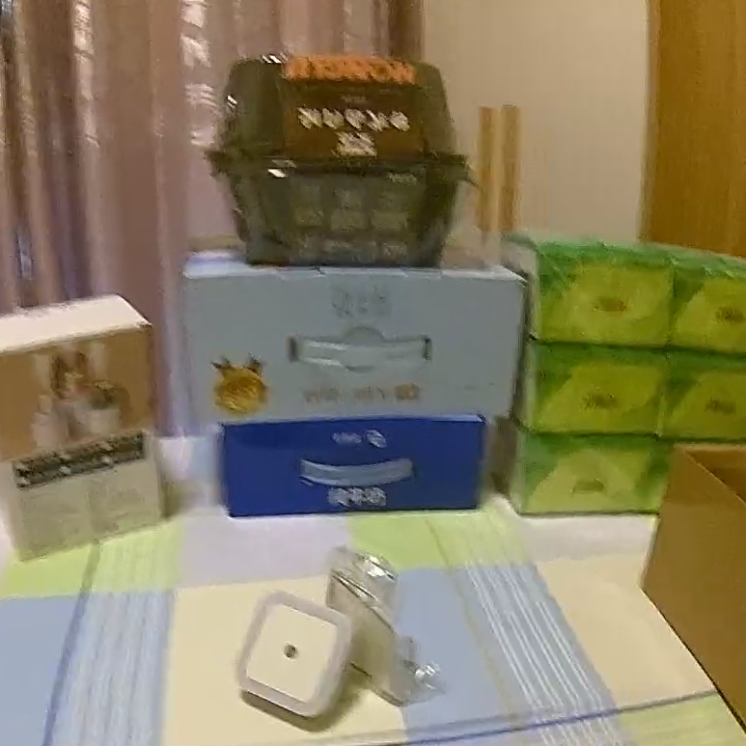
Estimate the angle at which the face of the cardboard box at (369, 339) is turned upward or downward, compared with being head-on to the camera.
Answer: 15 deg down
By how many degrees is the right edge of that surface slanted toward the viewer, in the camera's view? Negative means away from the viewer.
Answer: -12
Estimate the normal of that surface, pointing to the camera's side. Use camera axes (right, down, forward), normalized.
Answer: [0.20, 0.30, -0.93]
